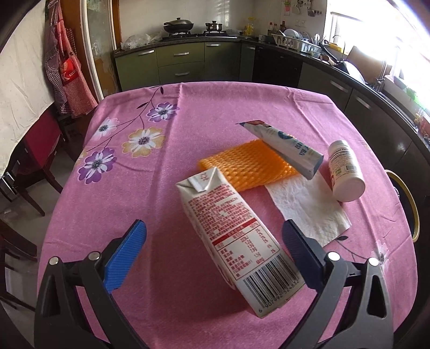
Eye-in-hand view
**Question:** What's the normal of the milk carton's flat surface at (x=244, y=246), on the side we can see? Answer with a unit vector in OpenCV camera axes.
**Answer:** [-0.02, -0.62, -0.78]

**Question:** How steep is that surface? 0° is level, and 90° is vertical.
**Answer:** 2°

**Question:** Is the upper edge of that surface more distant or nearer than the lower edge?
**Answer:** more distant

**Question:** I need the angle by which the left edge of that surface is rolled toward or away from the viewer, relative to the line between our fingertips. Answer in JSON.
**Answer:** {"direction": "away", "degrees": 2}

